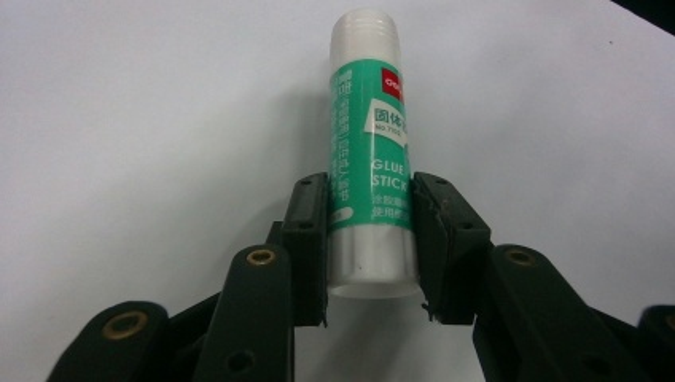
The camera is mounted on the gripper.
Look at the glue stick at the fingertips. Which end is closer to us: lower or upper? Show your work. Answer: Ends: lower (373, 297); upper (365, 8)
Axis, upper to lower (right, down, forward): (-0.01, 0.93, -0.36)
Result: the lower end
